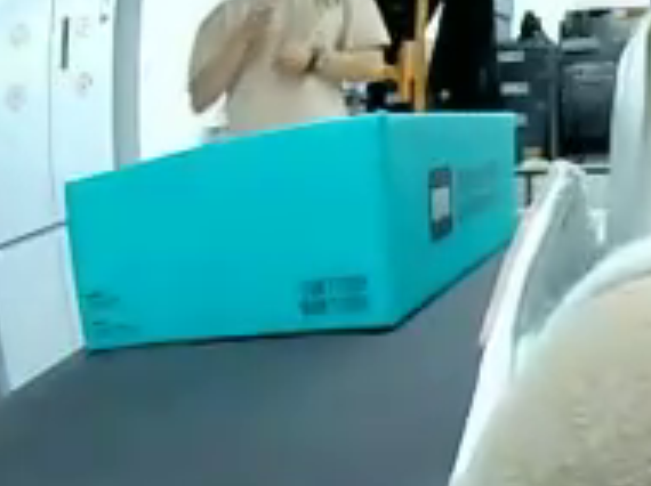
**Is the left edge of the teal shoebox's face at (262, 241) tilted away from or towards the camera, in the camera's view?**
away from the camera

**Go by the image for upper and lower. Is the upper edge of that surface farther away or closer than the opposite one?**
closer

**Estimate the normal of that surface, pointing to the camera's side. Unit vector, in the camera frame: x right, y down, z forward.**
x=-0.46, y=0.18, z=-0.87

